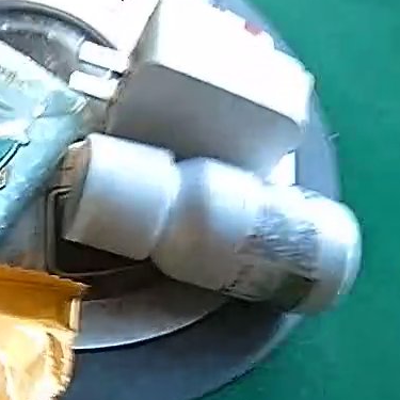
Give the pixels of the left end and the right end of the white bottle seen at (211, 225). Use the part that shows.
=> (63, 183) and (356, 274)
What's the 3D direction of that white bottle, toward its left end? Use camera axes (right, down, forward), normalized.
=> [-0.93, -0.27, -0.27]
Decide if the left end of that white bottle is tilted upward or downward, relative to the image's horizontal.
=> Upward
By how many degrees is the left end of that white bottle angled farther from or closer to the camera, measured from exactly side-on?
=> Closer to the camera by 18 deg
